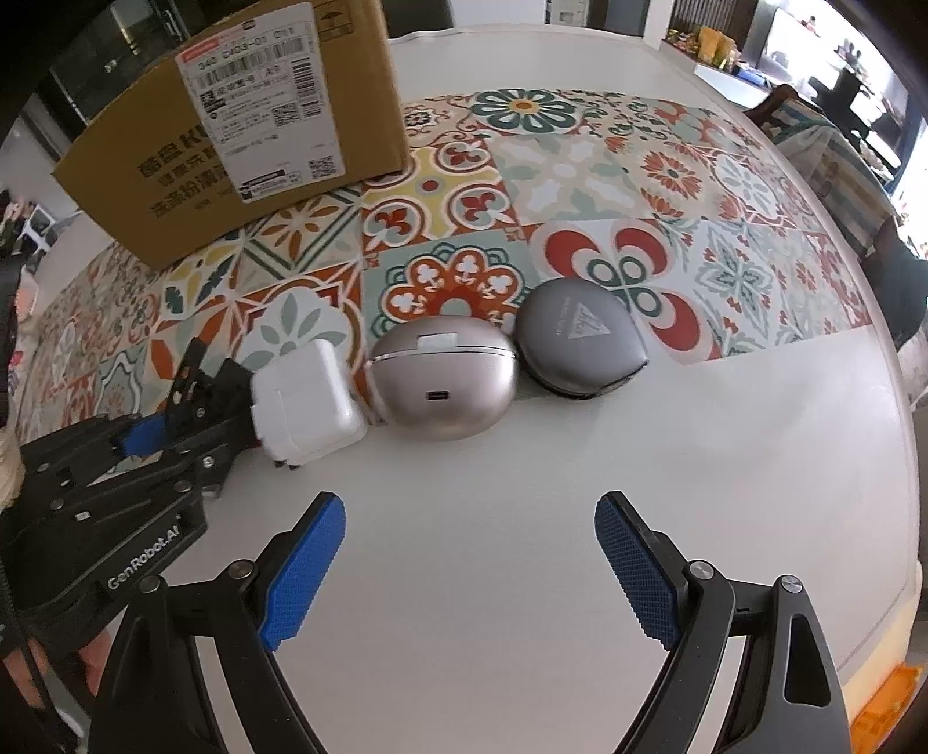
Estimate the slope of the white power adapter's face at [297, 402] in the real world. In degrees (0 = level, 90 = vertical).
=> 2 deg.
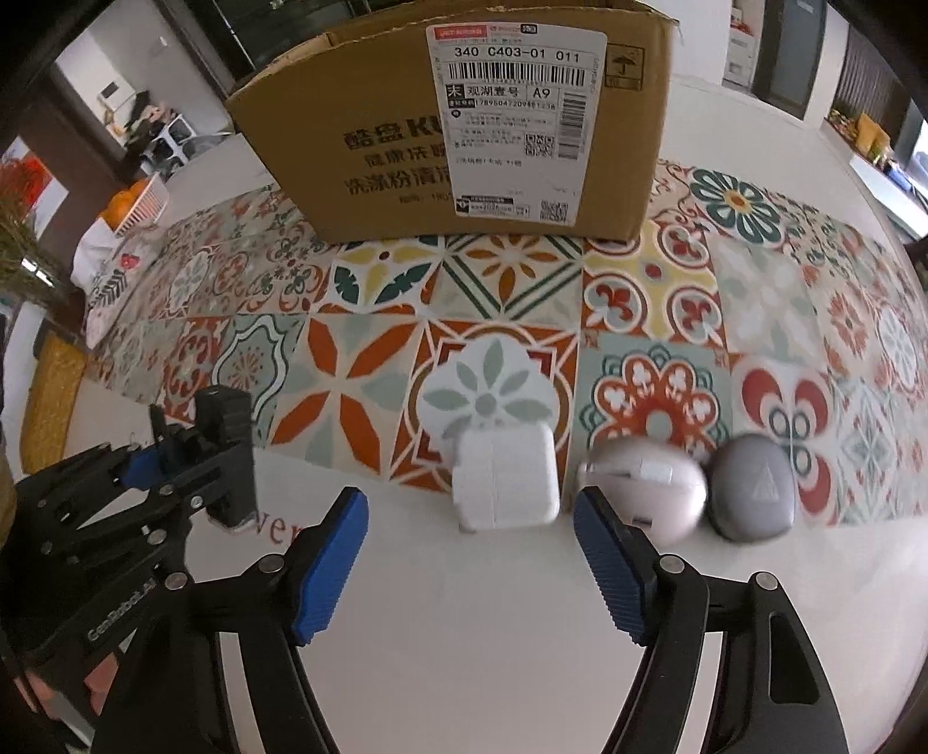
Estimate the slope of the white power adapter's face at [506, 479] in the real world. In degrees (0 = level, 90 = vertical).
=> 2 deg.
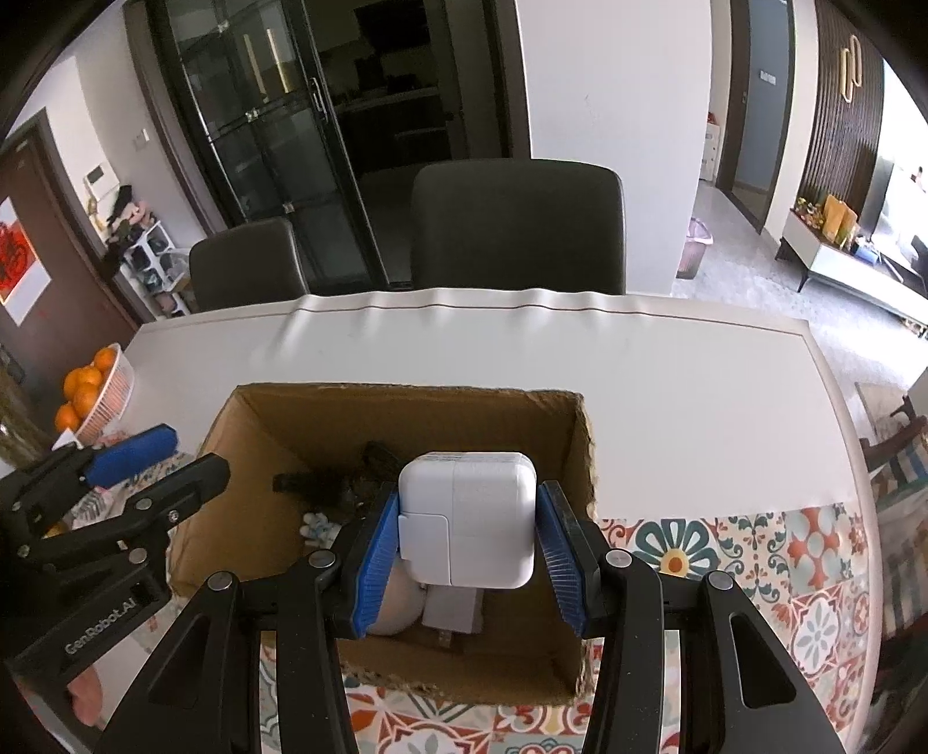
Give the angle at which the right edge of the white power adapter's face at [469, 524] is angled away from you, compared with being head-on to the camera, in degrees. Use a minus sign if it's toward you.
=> -6
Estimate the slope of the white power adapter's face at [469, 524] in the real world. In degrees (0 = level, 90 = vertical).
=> 23 deg.
